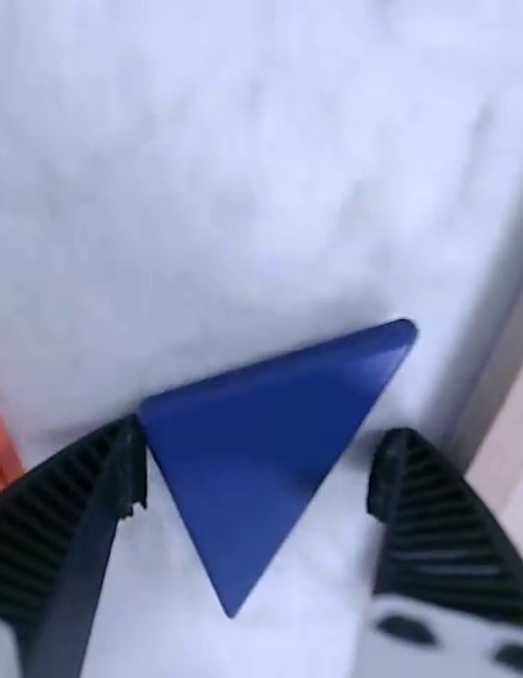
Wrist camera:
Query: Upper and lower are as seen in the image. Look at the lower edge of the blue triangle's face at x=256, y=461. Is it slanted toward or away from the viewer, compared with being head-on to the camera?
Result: away from the viewer
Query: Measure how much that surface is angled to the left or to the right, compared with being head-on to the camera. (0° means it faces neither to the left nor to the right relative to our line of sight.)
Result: to the right by 4°
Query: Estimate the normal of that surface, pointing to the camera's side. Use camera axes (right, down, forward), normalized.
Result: x=0.07, y=0.43, z=-0.90
